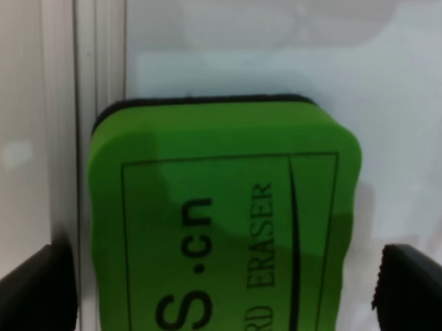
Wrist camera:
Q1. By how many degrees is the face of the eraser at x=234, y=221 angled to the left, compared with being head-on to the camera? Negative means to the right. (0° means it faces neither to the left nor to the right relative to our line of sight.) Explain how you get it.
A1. Normal (right, down, forward): (0.17, 0.42, -0.89)
Result: -13

